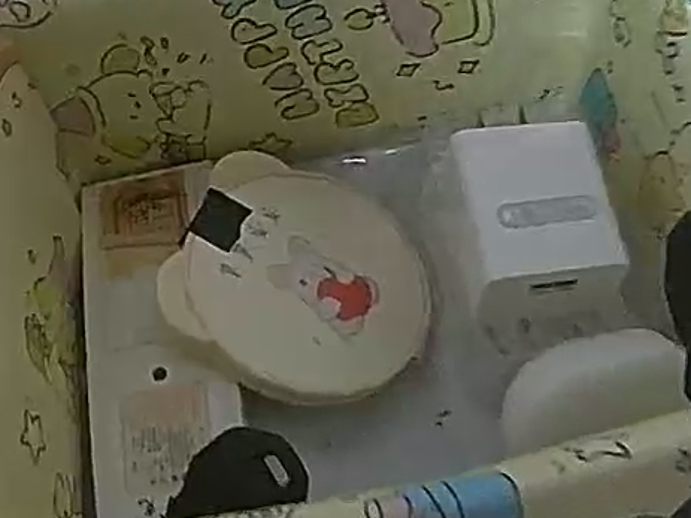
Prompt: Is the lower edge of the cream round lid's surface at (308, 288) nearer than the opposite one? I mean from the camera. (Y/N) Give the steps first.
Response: Normal (right, down, forward): (0.31, -0.46, -0.83)
Result: Y

